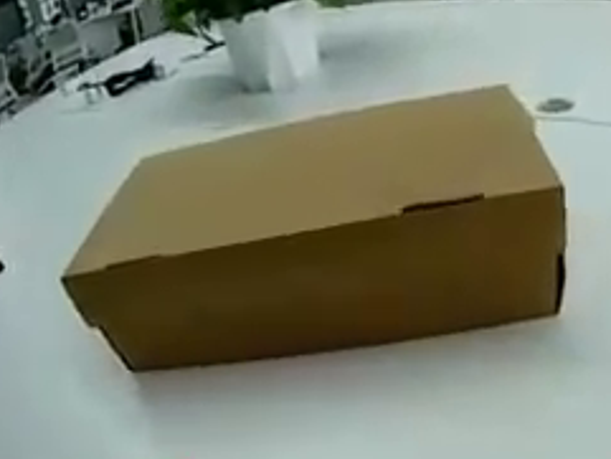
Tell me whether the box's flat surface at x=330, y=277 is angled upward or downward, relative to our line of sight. Downward.
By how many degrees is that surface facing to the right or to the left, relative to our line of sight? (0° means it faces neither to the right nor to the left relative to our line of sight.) To the left by 6 degrees.
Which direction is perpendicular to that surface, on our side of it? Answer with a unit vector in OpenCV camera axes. (-0.11, 0.60, -0.79)
